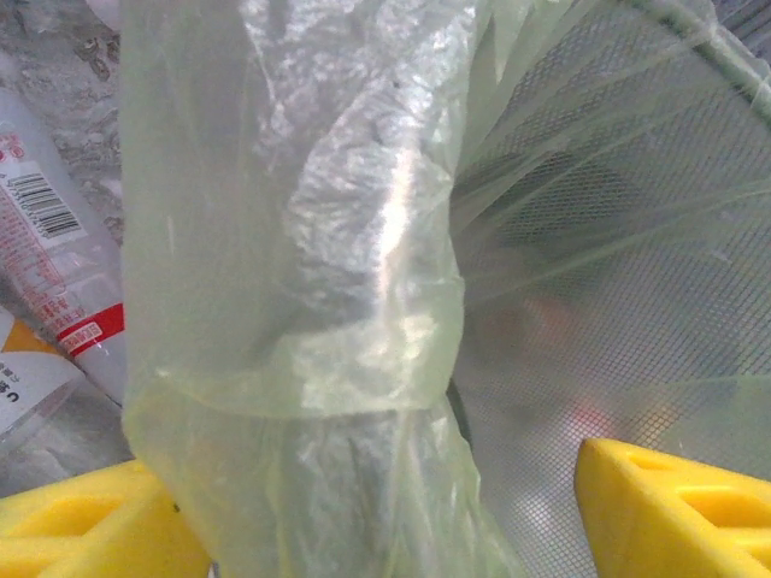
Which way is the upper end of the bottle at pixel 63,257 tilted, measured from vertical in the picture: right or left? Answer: left
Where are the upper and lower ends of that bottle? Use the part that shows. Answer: 1,88 and 117,403
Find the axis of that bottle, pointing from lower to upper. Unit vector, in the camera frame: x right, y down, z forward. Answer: (-0.32, -0.95, -0.04)
